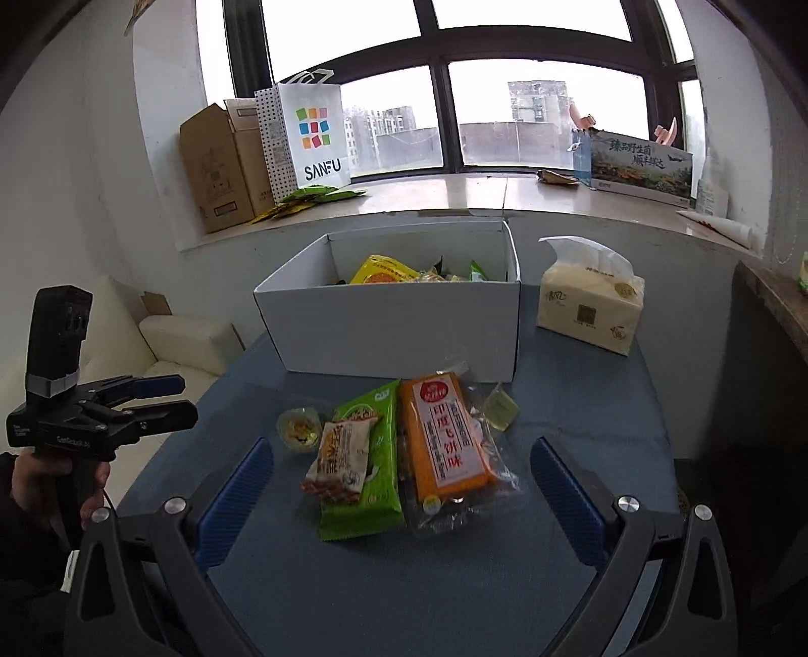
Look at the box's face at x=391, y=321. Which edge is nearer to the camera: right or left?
the right edge

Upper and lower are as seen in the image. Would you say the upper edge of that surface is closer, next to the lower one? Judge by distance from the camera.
yep

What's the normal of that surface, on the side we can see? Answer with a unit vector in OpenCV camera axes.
x=-0.22, y=0.56, z=-0.79

